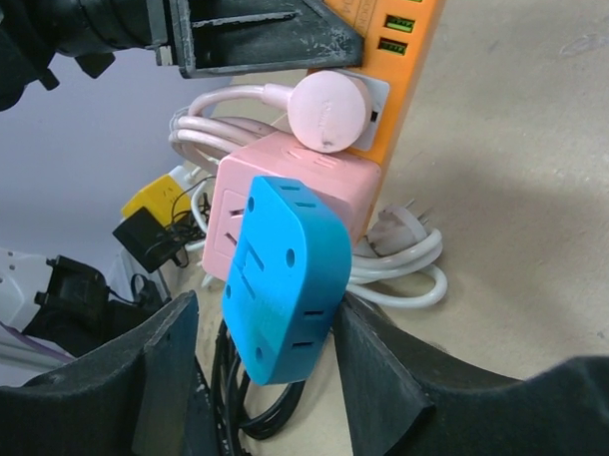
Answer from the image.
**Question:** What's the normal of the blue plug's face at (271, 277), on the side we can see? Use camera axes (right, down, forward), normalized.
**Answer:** (-0.85, -0.05, -0.53)

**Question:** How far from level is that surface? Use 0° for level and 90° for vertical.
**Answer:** 21°.

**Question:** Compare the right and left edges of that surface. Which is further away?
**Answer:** The left edge.

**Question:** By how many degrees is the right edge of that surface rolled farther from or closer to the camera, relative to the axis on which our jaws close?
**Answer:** 62° closer to the camera.

